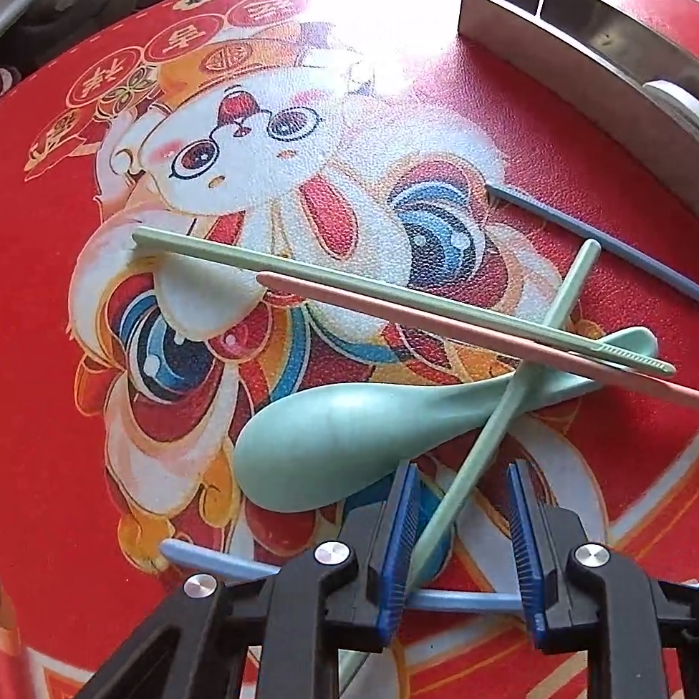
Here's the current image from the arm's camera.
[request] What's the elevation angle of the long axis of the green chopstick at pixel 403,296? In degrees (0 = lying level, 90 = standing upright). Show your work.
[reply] Ends: right 674,373; left 132,233
Axis, left to right (right, down, forward): x=0.92, y=0.26, z=-0.30
Up: x=-0.12, y=-0.38, z=-0.92
Result: 4°
